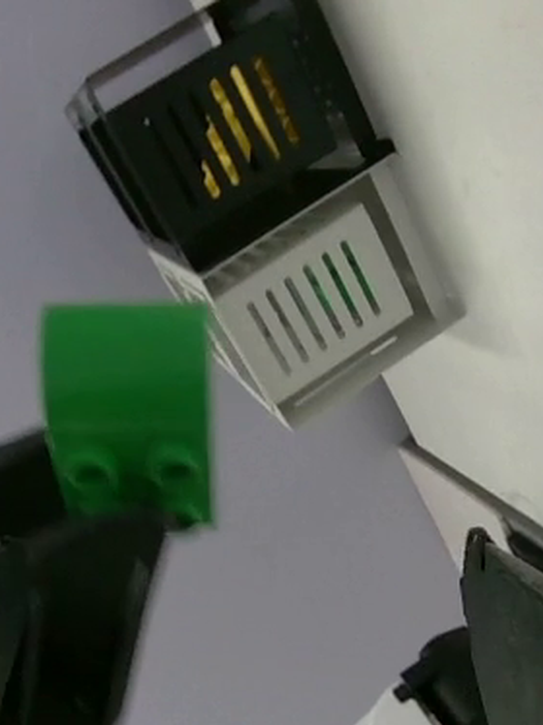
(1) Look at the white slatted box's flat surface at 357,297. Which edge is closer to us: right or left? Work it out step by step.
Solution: Normal (right, down, forward): [0.37, 0.16, -0.91]
Result: the left edge
